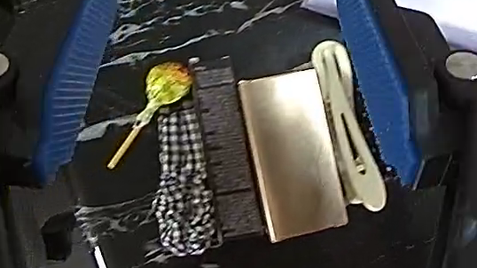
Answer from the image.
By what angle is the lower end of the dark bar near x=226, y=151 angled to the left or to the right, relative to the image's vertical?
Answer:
11° right.
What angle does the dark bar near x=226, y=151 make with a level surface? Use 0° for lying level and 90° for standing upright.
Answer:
1°.
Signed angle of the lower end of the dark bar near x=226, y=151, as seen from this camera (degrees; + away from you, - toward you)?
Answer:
3
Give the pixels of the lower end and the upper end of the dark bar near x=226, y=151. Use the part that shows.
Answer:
x=243, y=239 and x=210, y=62
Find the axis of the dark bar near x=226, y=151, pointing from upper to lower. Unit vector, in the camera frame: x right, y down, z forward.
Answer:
(0.18, 0.98, 0.02)
